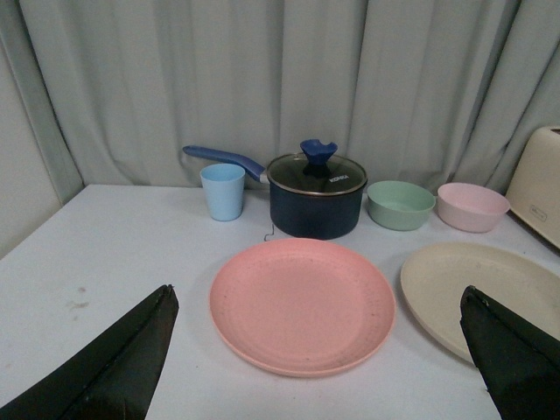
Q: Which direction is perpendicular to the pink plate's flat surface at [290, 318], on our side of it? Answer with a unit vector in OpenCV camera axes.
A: [0.02, -0.87, -0.50]
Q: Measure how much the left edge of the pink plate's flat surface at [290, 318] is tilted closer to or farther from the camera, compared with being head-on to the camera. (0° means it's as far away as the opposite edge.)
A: 3° closer
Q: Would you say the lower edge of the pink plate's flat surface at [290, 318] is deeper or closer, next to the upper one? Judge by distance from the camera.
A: closer
